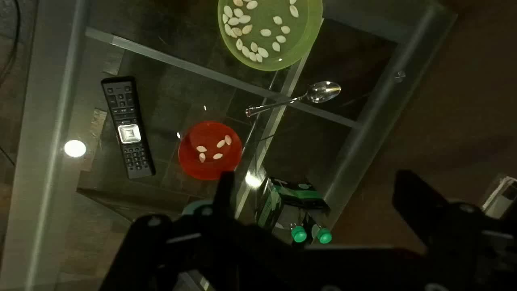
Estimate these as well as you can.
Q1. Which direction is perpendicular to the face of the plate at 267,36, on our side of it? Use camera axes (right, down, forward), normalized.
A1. [0.21, 0.42, -0.88]

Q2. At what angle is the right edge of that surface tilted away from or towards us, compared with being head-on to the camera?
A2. 14° away from us.

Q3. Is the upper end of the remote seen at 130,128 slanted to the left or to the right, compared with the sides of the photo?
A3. To the left.

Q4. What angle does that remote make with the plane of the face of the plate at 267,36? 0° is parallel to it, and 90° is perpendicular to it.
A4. 1°.

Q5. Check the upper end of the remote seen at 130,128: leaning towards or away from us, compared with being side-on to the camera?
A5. Towards us.

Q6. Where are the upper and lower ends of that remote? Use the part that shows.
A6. 117,76 and 142,177

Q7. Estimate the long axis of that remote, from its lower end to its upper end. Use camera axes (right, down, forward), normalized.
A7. [-0.03, -0.90, -0.44]

